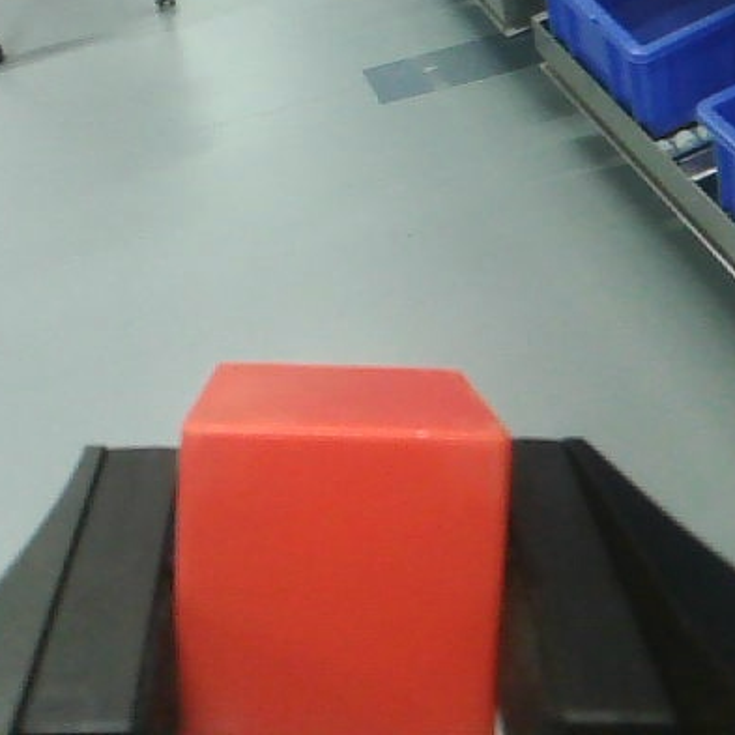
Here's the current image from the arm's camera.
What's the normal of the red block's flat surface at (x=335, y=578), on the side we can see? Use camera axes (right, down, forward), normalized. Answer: (0.09, 0.36, -0.93)
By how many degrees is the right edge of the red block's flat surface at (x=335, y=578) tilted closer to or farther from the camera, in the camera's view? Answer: 4 degrees farther from the camera.
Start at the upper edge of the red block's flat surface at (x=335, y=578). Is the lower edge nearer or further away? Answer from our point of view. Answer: Further away.
